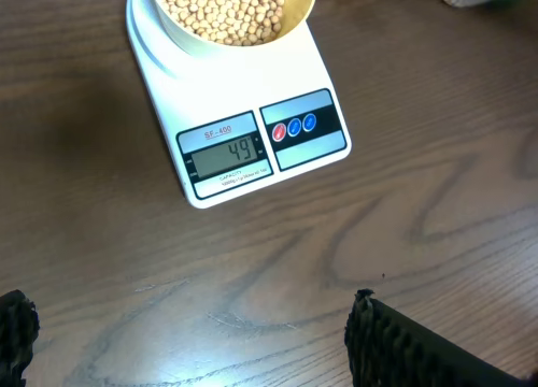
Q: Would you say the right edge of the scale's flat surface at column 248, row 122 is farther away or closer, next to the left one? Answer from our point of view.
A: Farther away
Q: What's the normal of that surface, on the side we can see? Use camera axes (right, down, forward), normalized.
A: [0.38, -0.06, -0.92]
